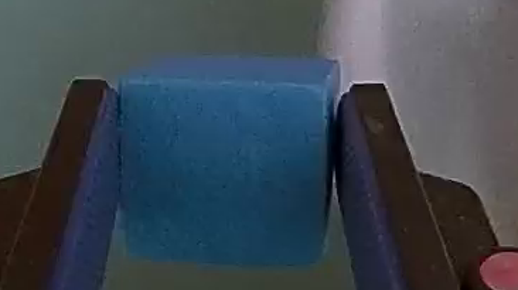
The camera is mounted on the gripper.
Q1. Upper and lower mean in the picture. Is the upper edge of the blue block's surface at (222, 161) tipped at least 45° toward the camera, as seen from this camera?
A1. nope

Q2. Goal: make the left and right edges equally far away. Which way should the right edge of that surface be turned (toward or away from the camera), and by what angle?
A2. turn it 10° away from the camera

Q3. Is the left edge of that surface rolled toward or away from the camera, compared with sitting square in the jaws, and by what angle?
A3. 9° away

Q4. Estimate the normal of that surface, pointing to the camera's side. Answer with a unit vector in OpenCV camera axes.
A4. x=-0.12, y=0.43, z=-0.90

